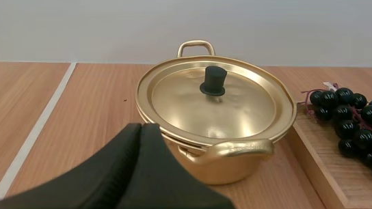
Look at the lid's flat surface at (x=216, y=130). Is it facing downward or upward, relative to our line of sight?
upward
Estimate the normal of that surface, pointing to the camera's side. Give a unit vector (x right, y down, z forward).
[0.05, -0.81, -0.58]
